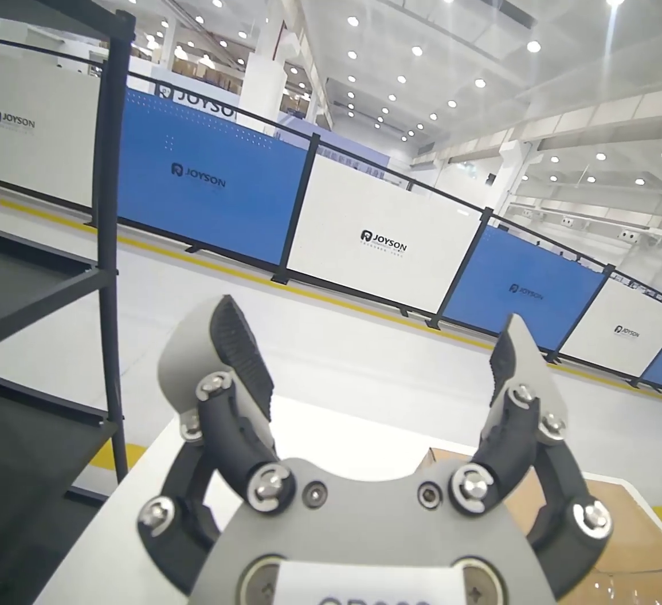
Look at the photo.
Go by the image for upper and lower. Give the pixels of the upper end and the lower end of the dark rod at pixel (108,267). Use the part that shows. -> (122,39) and (122,480)
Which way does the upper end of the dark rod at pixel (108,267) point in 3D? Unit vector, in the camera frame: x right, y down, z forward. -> x=0.30, y=-0.84, z=-0.44
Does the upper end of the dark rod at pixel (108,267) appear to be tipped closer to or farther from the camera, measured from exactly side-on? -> Closer
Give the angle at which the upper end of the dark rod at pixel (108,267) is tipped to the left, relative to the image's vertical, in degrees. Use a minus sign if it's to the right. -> 0
